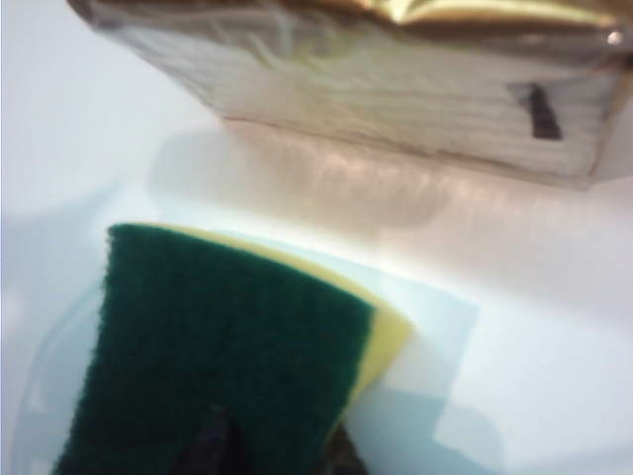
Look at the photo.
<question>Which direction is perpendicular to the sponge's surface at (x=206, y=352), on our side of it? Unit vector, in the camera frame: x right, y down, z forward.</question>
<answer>[-0.38, -0.21, -0.90]</answer>
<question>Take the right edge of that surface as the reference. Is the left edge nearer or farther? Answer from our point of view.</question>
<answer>Farther</answer>
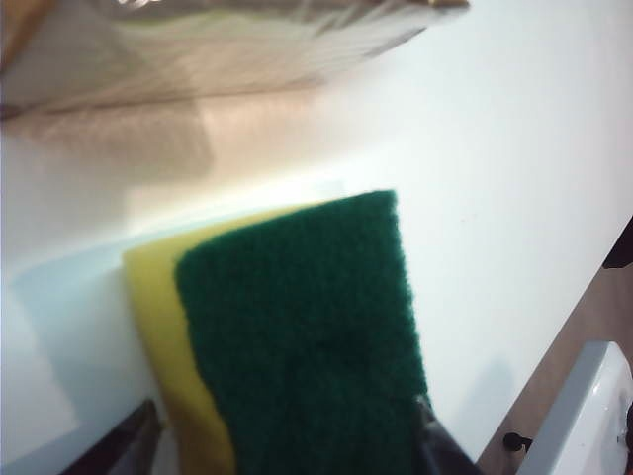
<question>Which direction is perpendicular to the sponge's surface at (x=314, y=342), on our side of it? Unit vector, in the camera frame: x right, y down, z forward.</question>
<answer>[0.53, -0.01, -0.85]</answer>
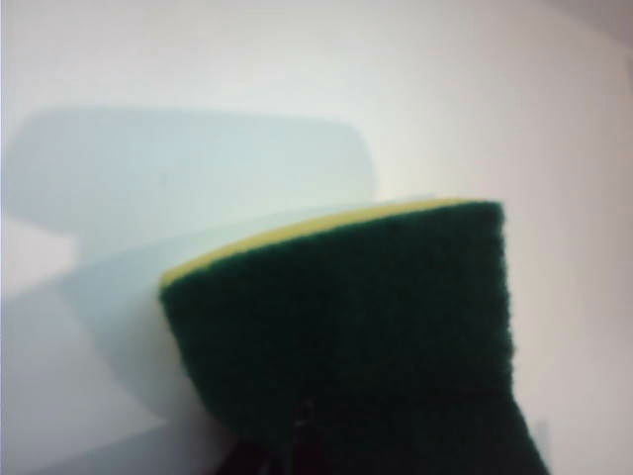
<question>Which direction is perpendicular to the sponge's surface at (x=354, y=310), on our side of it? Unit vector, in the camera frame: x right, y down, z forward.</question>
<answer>[0.33, -0.12, -0.94]</answer>
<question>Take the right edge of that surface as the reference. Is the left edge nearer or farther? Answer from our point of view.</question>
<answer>Nearer</answer>
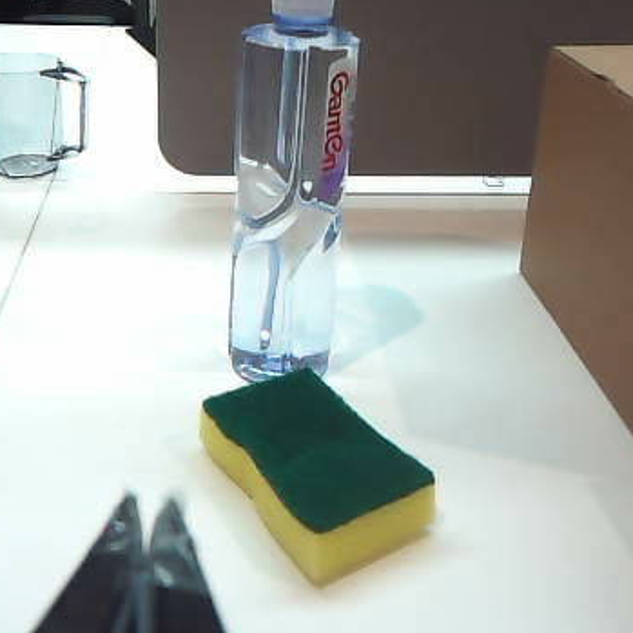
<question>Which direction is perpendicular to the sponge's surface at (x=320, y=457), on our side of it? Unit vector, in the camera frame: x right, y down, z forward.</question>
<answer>[0.06, -0.86, -0.51]</answer>
